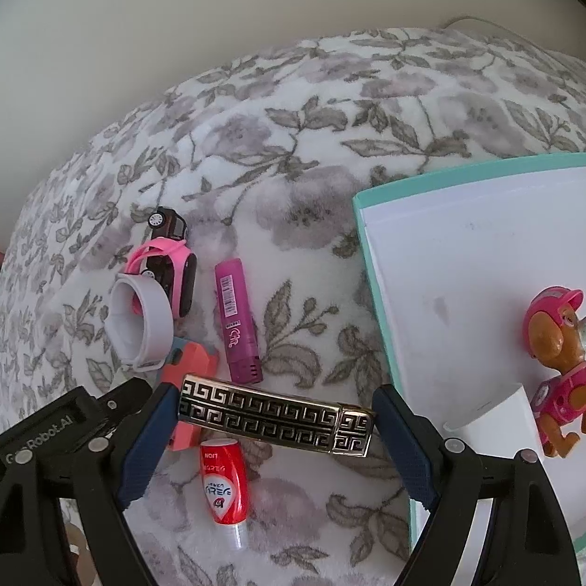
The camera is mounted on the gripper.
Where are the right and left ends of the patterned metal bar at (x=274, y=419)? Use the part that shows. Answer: (x=371, y=436) and (x=179, y=394)
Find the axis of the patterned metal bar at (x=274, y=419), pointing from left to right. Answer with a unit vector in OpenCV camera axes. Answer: (0.98, 0.19, -0.05)
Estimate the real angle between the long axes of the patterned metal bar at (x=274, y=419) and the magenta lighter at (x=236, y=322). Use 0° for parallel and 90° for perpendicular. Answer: 65 deg
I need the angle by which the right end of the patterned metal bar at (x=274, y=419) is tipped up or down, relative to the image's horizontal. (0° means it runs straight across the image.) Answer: Down by 12 deg
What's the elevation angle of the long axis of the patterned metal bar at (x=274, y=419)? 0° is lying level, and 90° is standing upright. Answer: 18 deg
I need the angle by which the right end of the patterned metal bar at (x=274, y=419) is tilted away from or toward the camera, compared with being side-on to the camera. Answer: Toward the camera by 1 deg
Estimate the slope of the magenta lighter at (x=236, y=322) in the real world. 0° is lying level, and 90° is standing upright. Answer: 0 deg
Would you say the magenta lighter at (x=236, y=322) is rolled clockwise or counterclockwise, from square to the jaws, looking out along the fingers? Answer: Counterclockwise
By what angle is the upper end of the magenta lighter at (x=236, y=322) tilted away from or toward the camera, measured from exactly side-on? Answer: Away from the camera by 19 deg
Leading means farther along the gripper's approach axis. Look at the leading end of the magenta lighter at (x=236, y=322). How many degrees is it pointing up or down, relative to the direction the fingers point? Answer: Up by 55 deg
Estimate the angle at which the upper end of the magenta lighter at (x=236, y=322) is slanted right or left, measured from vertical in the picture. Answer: Left by 10 deg
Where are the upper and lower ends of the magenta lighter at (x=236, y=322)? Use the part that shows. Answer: (x=226, y=259) and (x=248, y=384)
